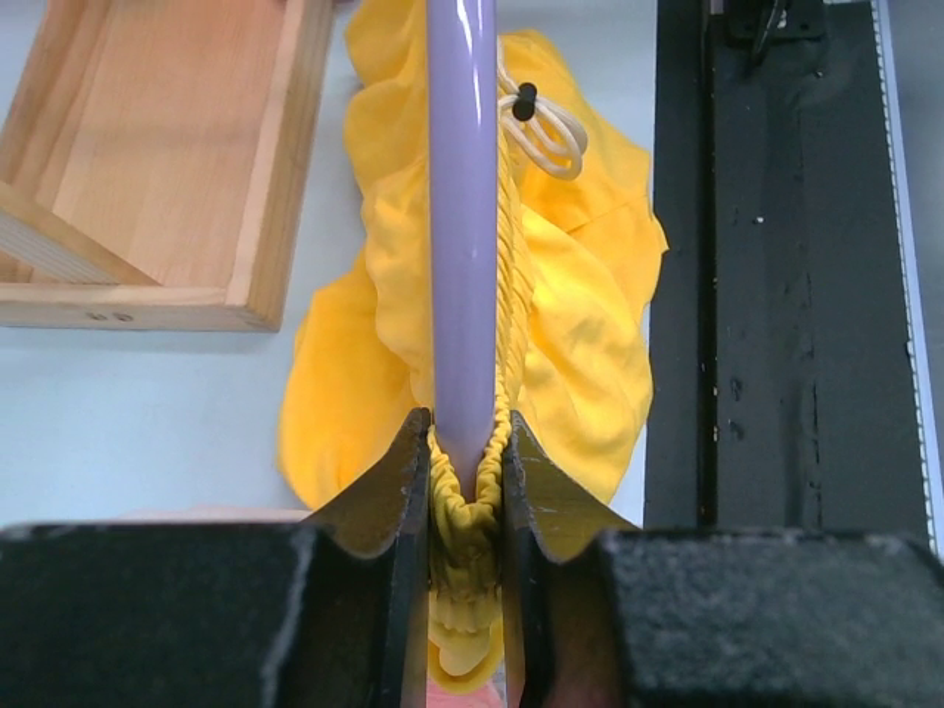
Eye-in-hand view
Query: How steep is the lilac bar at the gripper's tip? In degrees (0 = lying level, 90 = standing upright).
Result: 28 deg
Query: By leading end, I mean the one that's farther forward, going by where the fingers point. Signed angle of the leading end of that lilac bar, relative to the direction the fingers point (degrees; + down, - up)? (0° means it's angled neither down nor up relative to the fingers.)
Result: -51
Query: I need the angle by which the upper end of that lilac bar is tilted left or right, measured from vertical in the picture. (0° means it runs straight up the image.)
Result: Right by 1 deg
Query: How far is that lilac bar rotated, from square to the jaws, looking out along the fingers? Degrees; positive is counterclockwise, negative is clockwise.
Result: -2
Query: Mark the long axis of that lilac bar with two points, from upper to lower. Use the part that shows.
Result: x=467, y=0 and x=460, y=499
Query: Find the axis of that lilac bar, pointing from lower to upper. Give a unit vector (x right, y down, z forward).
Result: x=0.02, y=-0.98, z=-0.19
